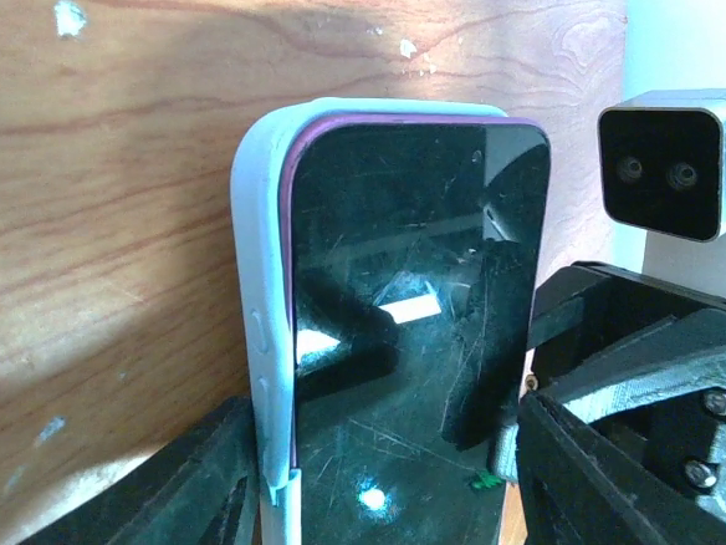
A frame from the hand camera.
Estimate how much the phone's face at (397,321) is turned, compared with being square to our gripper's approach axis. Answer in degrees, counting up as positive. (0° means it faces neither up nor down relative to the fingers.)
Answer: 5
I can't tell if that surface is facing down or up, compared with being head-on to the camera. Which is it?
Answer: Down
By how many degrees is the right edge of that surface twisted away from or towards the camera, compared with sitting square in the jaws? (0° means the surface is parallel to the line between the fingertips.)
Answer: 40 degrees away from the camera
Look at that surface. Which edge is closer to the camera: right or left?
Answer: The left edge
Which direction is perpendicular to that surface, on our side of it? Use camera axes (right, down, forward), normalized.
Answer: (0.60, 0.29, -0.74)
